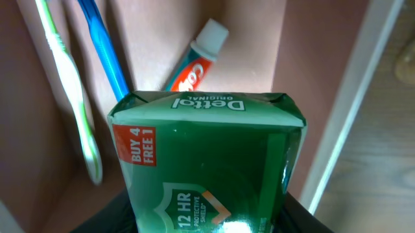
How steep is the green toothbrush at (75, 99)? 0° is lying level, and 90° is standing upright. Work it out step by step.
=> Ends: upper (44, 0); lower (101, 183)
Axis, lower to upper (right, down, forward): x=0.03, y=-0.87, z=-0.49
Up: x=0.10, y=0.51, z=-0.86
Result: 1 degree.
